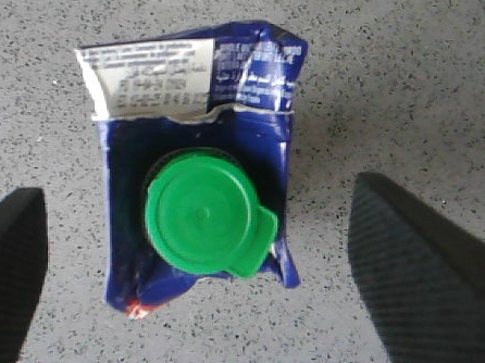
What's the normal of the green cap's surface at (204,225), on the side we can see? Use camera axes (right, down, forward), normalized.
x=-0.01, y=0.06, z=-1.00
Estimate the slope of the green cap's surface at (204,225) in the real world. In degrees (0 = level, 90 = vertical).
9°
